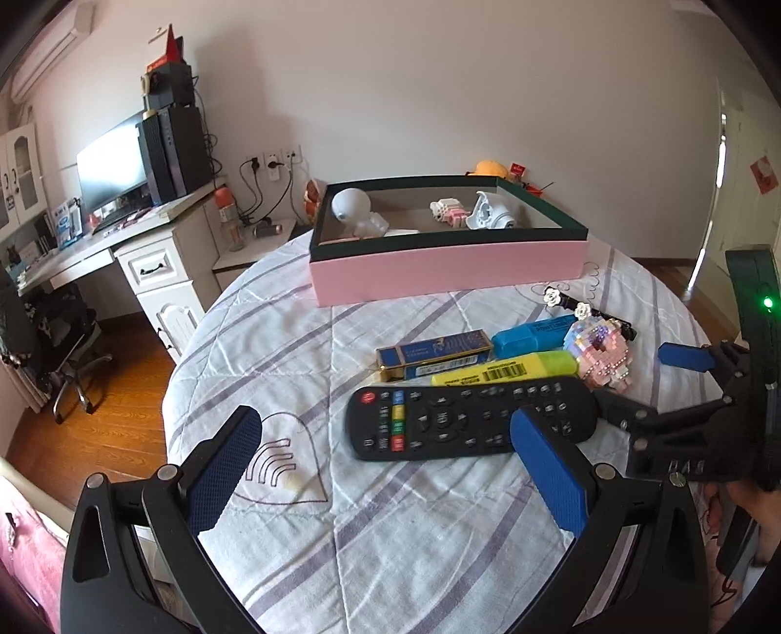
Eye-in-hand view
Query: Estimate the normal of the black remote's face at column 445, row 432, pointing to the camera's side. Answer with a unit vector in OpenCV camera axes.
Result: x=-0.07, y=-0.57, z=-0.82
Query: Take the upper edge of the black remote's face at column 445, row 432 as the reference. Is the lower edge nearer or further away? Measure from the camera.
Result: nearer
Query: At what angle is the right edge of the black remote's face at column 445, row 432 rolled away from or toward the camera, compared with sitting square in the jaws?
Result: 6° toward the camera
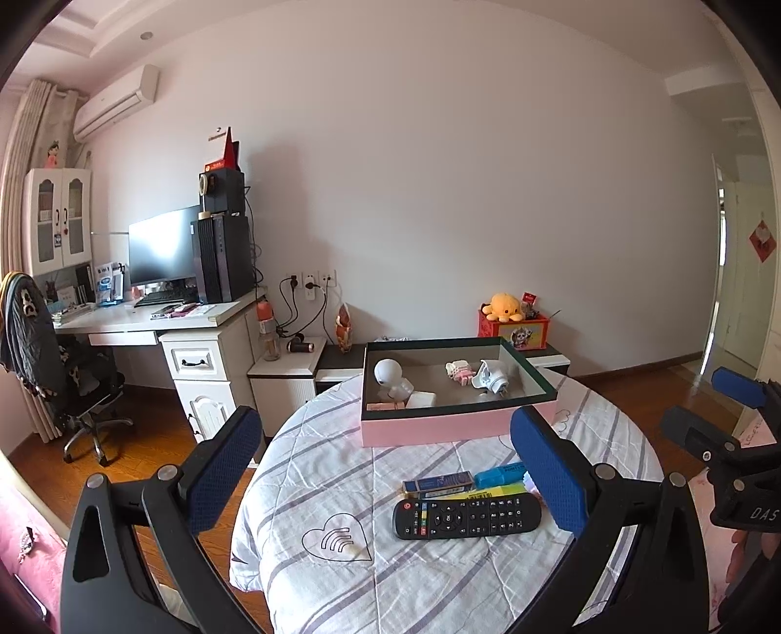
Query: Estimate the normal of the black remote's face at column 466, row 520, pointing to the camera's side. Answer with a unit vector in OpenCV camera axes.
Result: x=-0.10, y=-0.75, z=-0.65
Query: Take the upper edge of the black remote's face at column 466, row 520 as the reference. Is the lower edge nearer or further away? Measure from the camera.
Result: nearer
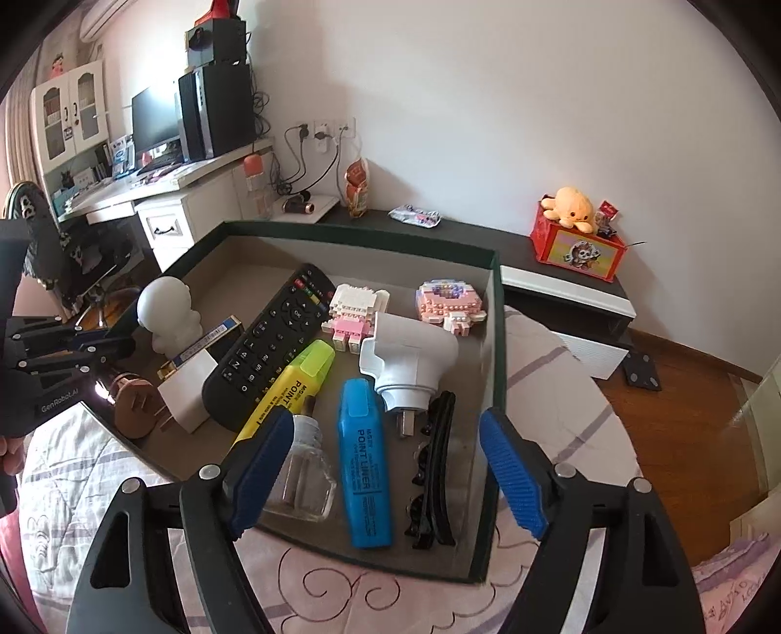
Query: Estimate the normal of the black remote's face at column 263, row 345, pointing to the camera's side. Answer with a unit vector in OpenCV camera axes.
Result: x=0.68, y=-0.36, z=-0.64
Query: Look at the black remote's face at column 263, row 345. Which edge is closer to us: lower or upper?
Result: the lower edge
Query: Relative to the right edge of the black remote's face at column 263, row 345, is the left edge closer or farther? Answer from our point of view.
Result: closer
